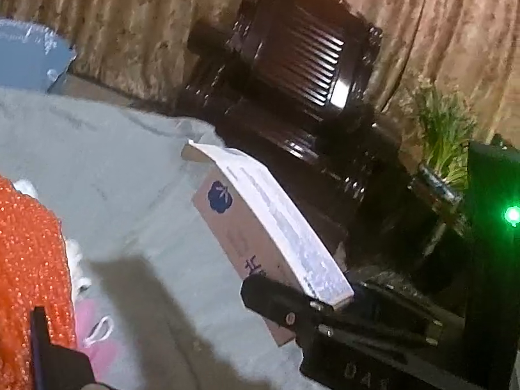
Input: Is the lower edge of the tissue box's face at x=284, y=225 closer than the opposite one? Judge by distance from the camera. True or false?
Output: True
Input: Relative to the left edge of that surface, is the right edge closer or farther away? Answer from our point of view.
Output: Farther away
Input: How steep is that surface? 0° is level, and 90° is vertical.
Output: 7°
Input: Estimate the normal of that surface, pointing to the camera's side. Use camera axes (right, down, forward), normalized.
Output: x=0.57, y=-0.72, z=-0.39
